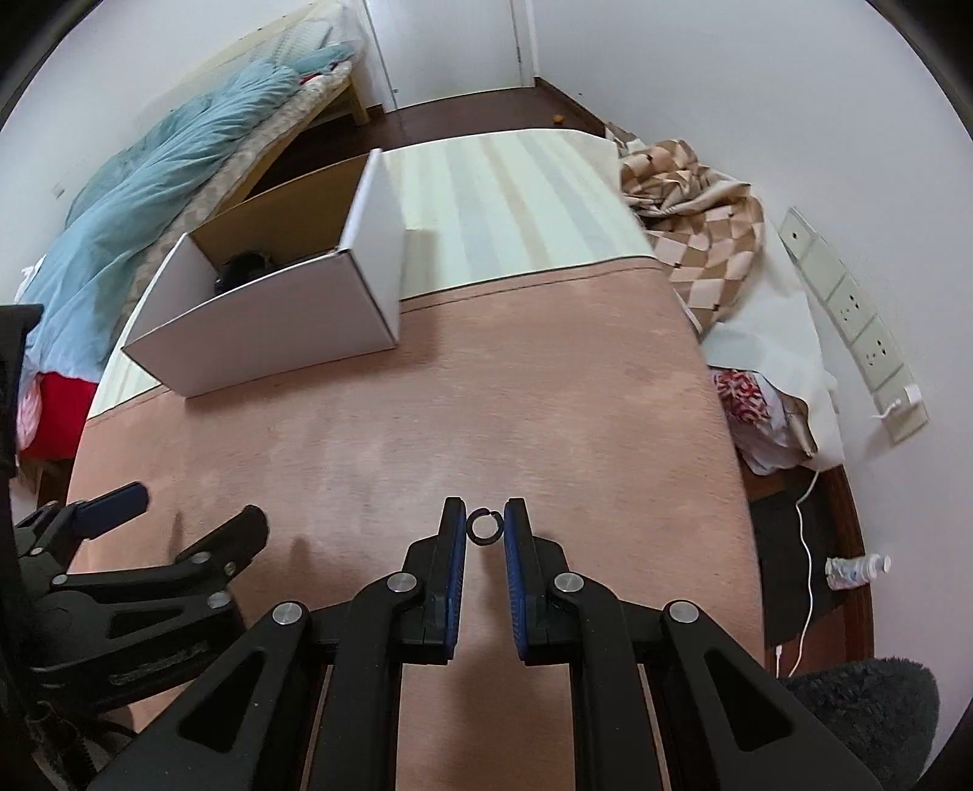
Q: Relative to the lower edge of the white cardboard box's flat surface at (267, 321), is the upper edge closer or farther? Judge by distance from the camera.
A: Closer
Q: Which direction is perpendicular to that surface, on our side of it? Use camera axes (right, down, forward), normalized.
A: x=0.11, y=0.86, z=-0.49
